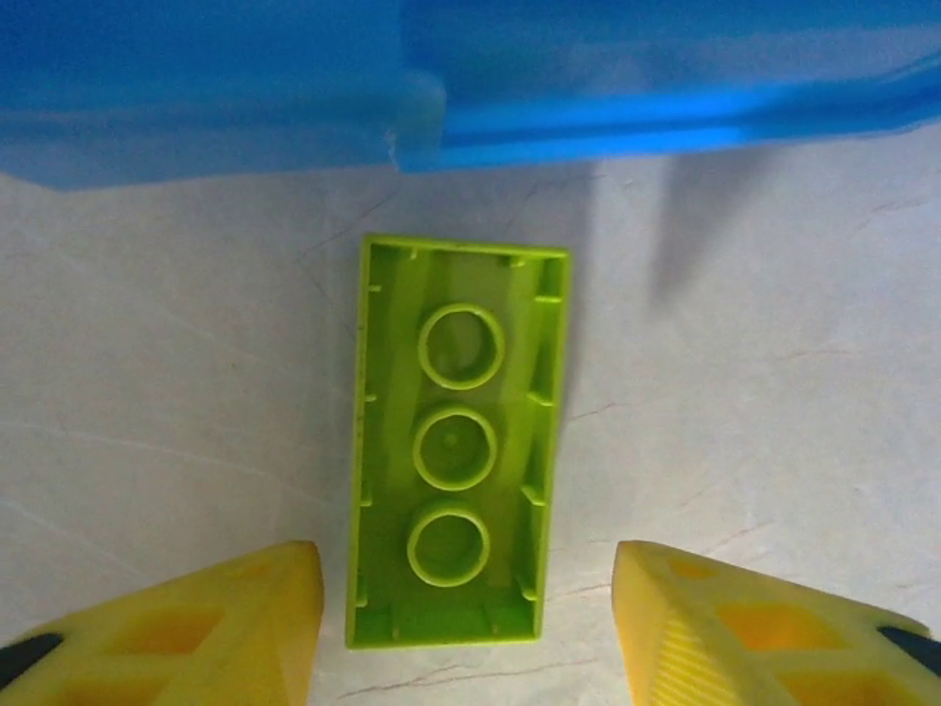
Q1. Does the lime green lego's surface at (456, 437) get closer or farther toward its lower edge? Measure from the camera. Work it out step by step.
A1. Normal (right, down, forward): x=0.21, y=0.12, z=-0.97
Result: farther

